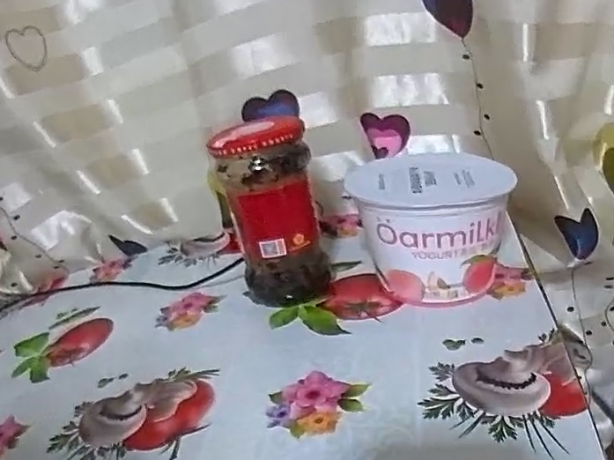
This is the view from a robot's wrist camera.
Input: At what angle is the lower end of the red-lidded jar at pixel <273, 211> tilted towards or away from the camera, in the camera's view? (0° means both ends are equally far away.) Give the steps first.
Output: Ends: lower <295, 304>; upper <252, 120>
Axis, upper to lower (right, down, forward): x=0.18, y=0.90, z=0.40
Result: Away from the camera by 21 degrees.
